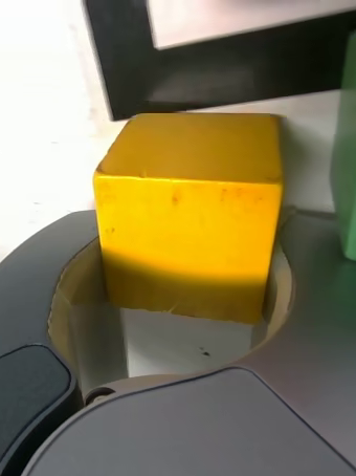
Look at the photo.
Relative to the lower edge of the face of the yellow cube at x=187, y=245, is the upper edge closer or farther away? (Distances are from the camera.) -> Closer.
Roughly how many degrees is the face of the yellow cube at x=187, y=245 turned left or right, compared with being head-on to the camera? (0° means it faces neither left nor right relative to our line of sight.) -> 10° left.
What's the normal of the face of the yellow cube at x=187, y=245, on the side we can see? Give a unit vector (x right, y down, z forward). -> [-0.16, 0.52, -0.84]
